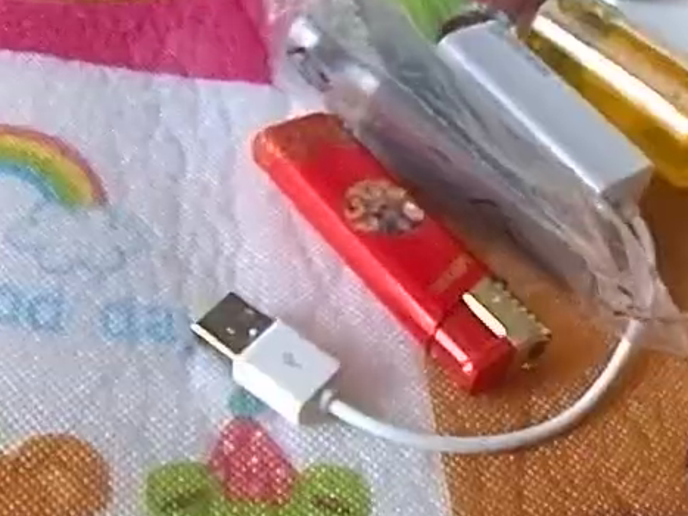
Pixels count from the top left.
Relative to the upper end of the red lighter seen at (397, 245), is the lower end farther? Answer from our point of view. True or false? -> False.
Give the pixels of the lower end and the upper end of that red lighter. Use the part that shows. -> (524, 370) and (273, 117)
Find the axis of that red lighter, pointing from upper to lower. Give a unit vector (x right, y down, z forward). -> [0.59, 0.61, -0.52]
